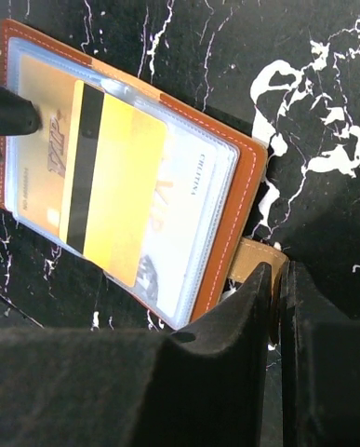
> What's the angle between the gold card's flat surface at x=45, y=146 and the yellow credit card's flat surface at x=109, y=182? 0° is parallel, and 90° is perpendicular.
1 degree.
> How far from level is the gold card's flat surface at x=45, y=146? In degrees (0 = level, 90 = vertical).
3 degrees.
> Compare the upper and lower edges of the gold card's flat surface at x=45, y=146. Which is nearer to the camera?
Upper.
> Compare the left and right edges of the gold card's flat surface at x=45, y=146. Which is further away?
Left.
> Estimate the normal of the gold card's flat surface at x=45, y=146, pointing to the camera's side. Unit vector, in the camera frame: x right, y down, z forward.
(-0.66, 0.25, -0.71)
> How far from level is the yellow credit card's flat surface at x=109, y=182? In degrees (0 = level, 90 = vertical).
3 degrees.
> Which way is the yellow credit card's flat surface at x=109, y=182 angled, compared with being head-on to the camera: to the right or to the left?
Left.
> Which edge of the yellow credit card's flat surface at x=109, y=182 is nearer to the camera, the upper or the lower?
Upper.
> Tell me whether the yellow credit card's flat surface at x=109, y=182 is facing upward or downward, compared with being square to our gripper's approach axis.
Up.
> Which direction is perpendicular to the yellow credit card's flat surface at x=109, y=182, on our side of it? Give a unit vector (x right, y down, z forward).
(-0.66, 0.24, -0.71)
